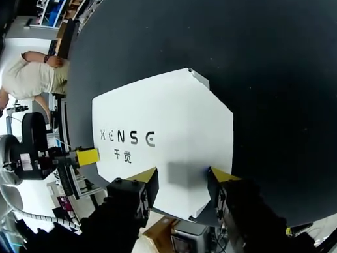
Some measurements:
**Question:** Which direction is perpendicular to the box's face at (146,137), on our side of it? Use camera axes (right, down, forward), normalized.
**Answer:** (-0.60, 0.06, -0.80)

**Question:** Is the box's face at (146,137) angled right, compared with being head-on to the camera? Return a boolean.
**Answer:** false

